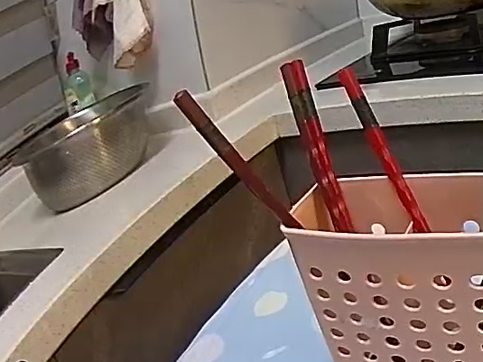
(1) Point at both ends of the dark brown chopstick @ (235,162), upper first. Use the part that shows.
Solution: (177,92) and (298,230)
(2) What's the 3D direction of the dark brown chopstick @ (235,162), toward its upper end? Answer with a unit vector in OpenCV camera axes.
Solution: (-0.67, -0.67, -0.33)
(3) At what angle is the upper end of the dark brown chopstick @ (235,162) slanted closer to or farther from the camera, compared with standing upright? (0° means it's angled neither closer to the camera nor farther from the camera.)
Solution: 3 deg closer
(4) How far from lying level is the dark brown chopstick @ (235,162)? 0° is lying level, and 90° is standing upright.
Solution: 66 deg
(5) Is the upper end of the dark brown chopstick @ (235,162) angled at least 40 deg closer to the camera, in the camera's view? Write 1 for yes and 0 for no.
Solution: 0
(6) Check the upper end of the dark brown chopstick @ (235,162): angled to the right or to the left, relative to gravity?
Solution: Left
